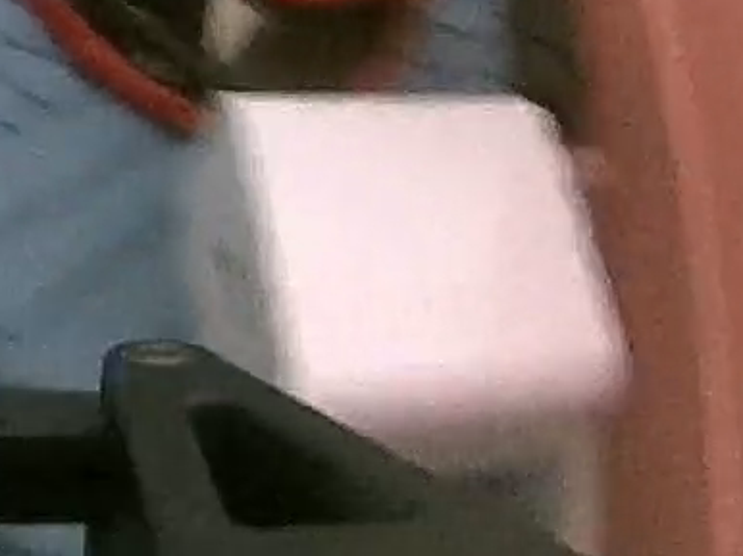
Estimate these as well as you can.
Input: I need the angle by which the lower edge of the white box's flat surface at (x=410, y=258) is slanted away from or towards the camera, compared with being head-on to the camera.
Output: 34° towards the camera
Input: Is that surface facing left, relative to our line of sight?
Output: No
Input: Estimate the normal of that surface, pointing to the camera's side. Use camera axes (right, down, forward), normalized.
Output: x=0.36, y=-0.50, z=-0.79
